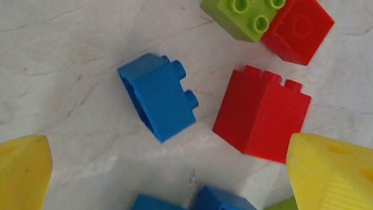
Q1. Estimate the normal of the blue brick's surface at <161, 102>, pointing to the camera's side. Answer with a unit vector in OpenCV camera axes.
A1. (0.36, 0.29, -0.89)

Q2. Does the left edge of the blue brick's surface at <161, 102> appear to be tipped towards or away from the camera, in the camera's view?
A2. Towards the camera.

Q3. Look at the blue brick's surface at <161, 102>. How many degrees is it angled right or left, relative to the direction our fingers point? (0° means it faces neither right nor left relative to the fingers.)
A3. Right by 19°.

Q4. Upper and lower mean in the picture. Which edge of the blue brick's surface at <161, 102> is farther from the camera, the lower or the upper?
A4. The lower edge.

